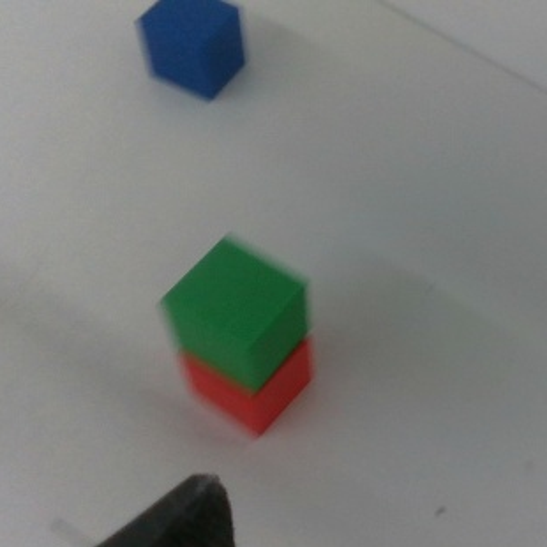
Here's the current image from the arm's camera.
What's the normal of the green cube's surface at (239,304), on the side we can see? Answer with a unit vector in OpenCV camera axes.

[-0.02, -0.48, -0.88]

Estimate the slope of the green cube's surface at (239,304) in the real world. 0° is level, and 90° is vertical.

6 deg.

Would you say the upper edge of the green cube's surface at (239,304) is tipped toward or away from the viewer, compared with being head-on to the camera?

Away from the viewer.

